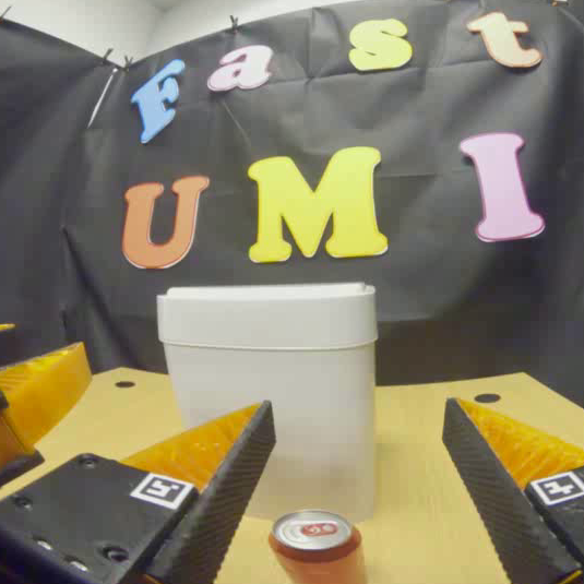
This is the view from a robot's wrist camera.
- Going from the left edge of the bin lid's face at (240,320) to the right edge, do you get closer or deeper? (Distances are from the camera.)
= closer
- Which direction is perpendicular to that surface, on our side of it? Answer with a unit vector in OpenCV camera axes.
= x=-0.19, y=0.02, z=-0.98
